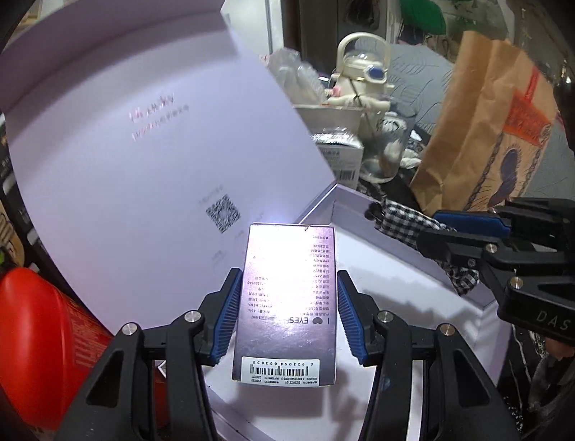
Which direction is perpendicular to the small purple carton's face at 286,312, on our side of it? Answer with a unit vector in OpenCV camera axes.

(0.02, -0.51, -0.86)

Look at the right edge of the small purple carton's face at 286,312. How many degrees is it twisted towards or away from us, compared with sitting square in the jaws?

0°

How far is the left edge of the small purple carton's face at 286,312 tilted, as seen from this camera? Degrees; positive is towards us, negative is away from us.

1

